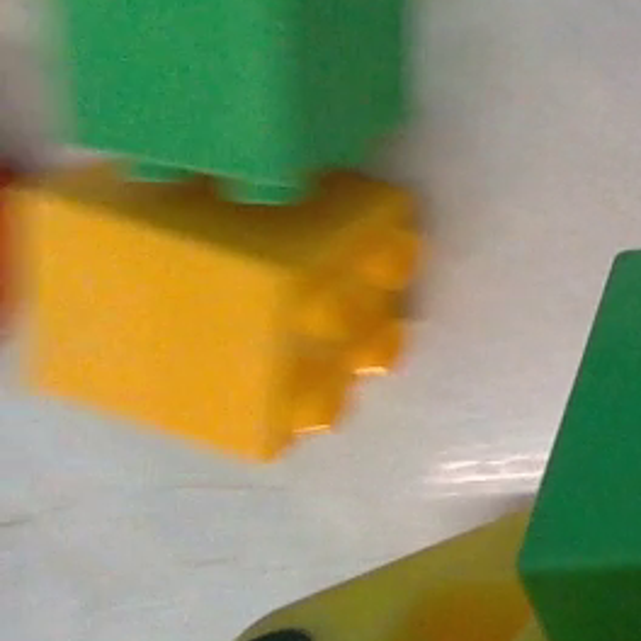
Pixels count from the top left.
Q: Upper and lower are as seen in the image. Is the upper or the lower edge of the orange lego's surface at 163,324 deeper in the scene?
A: lower
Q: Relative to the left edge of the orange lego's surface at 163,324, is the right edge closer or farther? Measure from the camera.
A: closer
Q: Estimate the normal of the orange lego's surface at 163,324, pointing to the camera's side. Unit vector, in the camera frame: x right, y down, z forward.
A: (-0.51, 0.42, -0.75)
